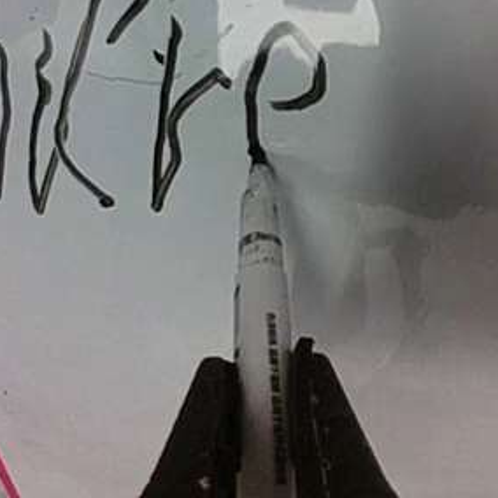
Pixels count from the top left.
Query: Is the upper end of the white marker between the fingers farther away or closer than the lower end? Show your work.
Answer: Ends: upper (x=257, y=162); lower (x=268, y=497)
Axis, lower to upper (right, down, forward): [0.00, -0.63, 0.77]
Result: farther away
